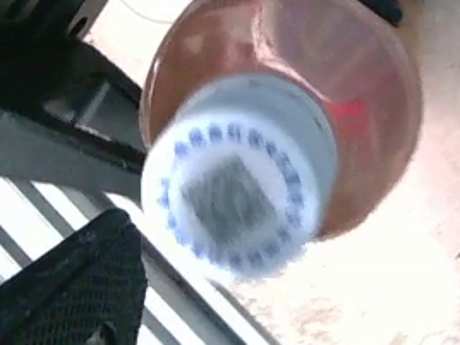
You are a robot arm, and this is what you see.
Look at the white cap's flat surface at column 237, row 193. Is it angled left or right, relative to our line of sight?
left
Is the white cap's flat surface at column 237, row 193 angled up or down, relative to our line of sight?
down
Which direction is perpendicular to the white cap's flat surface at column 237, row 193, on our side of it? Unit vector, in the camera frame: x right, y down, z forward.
x=-0.21, y=0.33, z=-0.92
